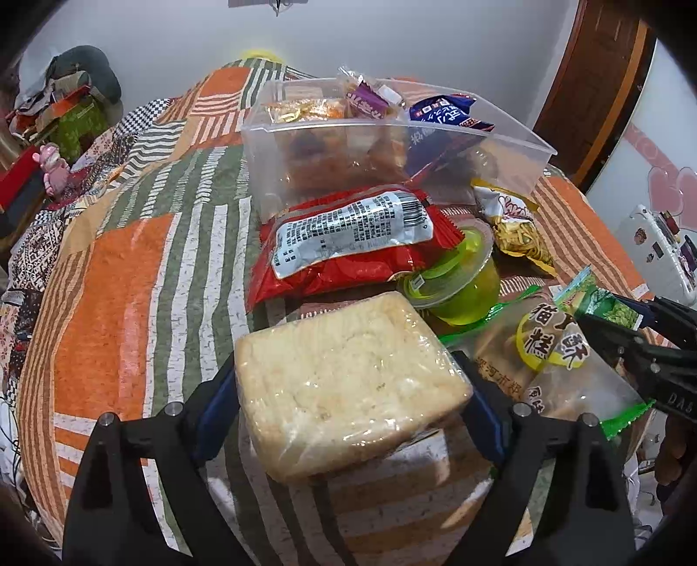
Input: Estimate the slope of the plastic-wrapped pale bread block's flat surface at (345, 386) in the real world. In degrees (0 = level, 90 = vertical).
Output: 10°
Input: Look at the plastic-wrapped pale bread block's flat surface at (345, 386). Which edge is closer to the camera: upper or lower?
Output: Lower
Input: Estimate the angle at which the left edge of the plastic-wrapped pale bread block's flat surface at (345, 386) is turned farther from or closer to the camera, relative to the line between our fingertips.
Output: 1° closer
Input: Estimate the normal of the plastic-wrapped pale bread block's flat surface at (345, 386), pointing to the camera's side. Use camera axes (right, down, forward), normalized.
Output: (0.03, -0.68, -0.73)
